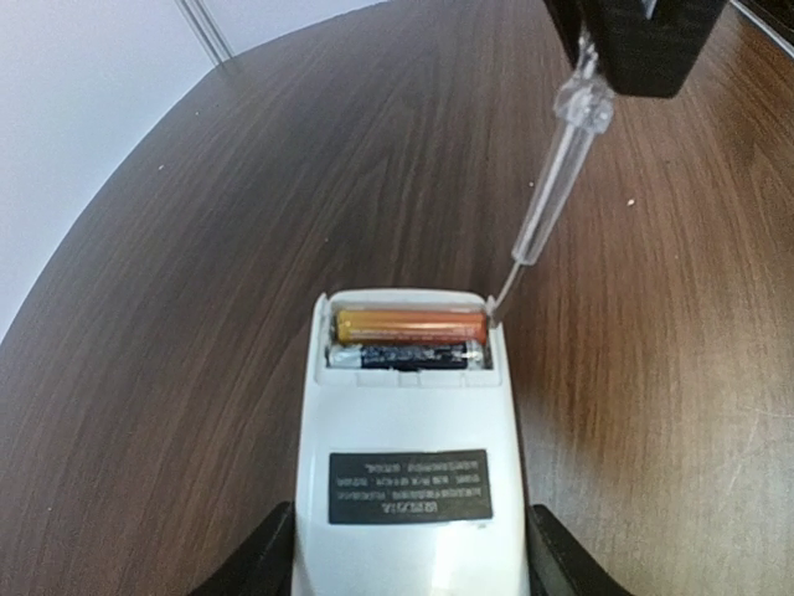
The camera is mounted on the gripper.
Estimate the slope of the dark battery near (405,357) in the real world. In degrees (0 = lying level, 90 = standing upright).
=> 19 degrees
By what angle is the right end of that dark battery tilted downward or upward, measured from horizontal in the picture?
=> 0 degrees
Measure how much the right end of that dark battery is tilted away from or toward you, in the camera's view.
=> 1 degree away from me
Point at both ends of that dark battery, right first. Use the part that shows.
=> (483,357) and (328,356)
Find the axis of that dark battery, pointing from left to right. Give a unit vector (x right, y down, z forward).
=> [1.00, 0.01, 0.00]
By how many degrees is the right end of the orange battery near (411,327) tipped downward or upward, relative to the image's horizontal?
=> 0 degrees
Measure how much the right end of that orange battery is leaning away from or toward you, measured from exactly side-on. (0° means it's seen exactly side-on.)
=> 2 degrees away from me
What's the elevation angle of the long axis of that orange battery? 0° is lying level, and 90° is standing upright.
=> 19 degrees
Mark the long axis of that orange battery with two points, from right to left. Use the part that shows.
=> (485,327) and (336,326)
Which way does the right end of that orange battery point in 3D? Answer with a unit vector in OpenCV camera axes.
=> [1.00, 0.01, -0.01]
